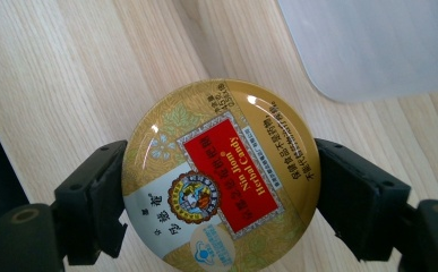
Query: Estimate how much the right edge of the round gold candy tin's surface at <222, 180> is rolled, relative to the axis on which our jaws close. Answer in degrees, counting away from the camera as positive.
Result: 2
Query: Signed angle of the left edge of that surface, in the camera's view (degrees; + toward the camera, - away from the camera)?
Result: 8
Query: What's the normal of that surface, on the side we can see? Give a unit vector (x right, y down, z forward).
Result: [0.12, 0.06, -0.99]
